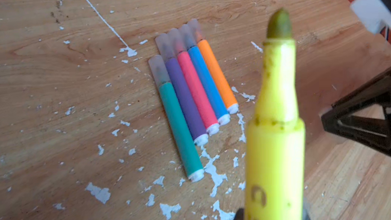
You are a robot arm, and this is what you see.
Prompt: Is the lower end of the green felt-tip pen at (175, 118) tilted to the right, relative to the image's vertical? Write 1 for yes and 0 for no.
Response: 1

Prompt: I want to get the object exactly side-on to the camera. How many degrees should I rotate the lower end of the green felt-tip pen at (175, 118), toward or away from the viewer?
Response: turn it away from the viewer by 26°

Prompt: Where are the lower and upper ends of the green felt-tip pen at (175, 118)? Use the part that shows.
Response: (198, 180) and (153, 56)

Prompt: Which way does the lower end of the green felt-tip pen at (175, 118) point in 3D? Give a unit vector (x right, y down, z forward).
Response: x=0.36, y=0.84, z=-0.41

